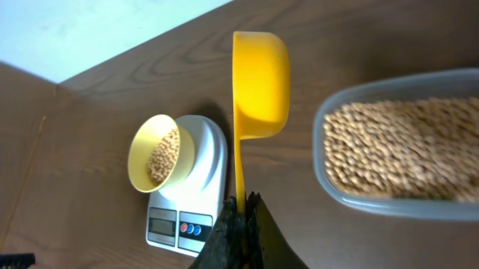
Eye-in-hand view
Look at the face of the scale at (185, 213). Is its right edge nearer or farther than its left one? Nearer
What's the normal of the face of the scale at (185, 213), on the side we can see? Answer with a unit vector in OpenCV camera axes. x=-0.53, y=-0.16, z=-0.83
